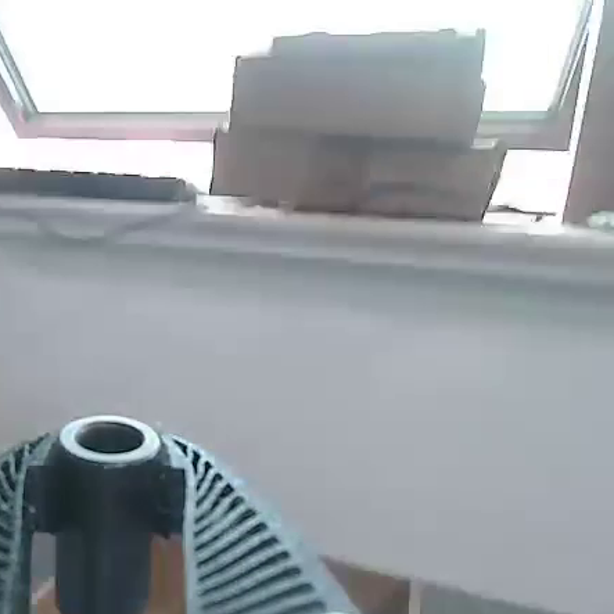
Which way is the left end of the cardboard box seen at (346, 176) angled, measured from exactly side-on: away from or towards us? towards
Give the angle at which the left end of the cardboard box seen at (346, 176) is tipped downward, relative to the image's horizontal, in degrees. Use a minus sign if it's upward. -5
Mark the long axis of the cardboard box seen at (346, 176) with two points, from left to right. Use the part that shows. (212, 165) and (496, 189)
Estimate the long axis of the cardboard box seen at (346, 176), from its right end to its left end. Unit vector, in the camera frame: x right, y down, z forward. (-0.99, -0.12, -0.11)
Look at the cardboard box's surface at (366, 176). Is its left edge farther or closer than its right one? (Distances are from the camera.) closer
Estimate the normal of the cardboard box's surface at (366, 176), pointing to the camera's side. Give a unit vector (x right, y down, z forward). (0.08, 0.26, -0.96)
